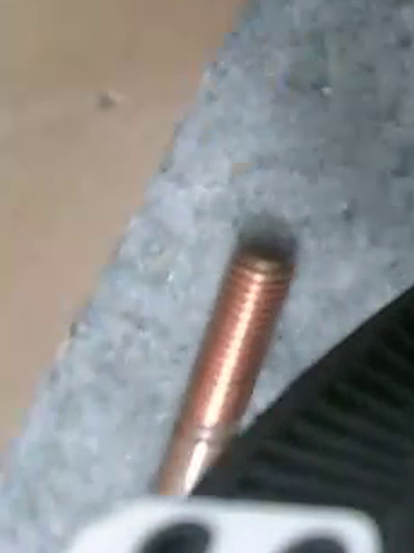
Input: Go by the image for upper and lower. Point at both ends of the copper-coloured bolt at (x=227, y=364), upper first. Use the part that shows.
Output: (x=267, y=243) and (x=183, y=498)
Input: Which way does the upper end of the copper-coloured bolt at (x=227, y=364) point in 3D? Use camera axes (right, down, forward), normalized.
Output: x=0.24, y=-0.89, z=-0.38
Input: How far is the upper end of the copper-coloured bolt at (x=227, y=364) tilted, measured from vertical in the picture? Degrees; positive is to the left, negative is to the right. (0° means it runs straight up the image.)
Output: -18
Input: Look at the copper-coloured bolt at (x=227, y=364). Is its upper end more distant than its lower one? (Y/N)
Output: N
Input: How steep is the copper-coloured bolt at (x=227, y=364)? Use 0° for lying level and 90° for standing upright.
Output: 5°
